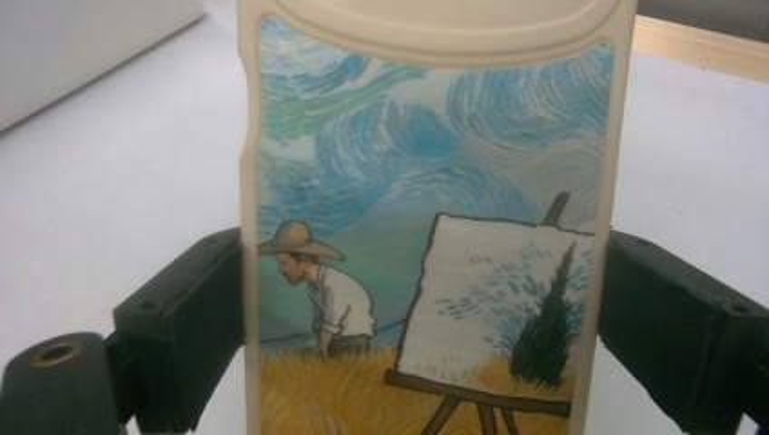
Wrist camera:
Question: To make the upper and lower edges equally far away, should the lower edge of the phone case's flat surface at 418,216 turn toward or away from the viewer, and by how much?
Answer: Turn it 9 degrees toward the viewer

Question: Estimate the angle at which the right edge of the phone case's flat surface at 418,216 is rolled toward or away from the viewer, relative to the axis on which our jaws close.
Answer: 3 degrees toward

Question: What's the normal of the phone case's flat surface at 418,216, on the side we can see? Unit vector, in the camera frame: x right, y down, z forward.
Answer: x=-0.04, y=0.16, z=-0.99

